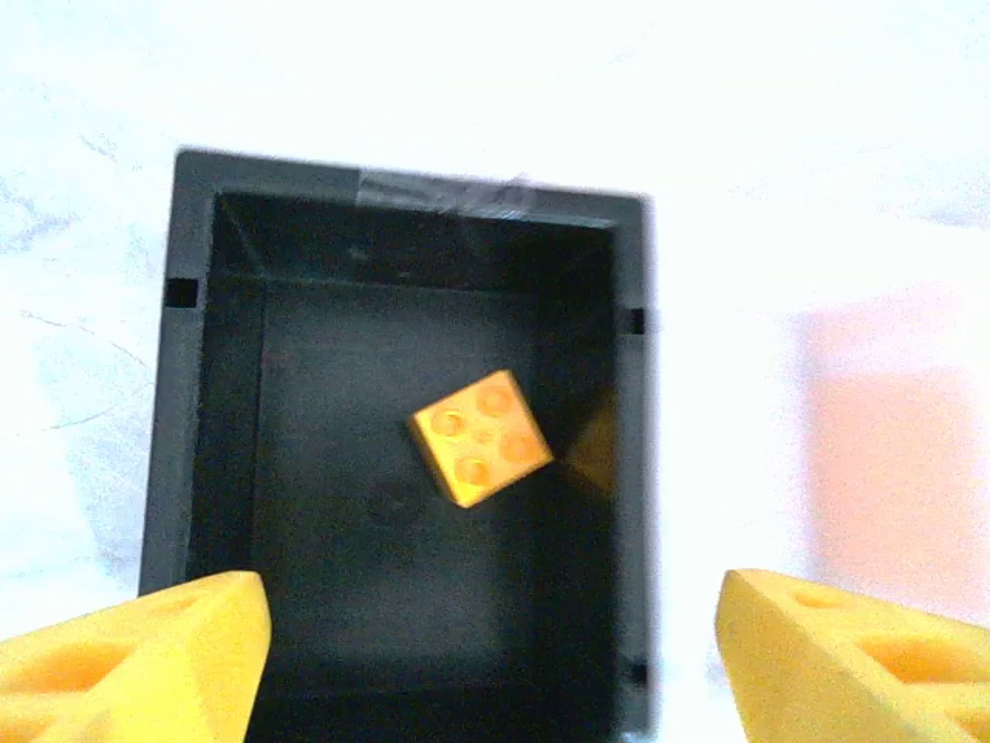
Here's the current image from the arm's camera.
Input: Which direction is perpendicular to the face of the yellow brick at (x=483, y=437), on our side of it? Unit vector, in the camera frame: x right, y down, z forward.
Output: (0.20, -0.11, -0.97)
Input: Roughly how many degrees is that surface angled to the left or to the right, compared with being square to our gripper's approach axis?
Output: right by 13 deg
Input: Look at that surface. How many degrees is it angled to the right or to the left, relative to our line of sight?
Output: right by 10 deg
